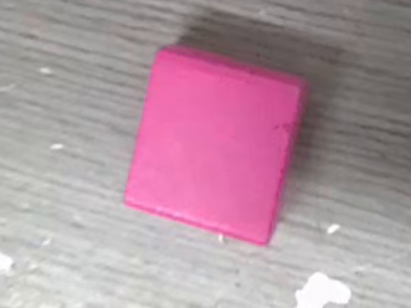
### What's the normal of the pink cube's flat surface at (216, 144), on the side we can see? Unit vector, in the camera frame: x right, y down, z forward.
[-0.25, 0.17, -0.95]

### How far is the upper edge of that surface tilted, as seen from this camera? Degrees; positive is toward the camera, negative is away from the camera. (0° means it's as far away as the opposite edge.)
10

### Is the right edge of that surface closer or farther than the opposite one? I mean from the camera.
closer

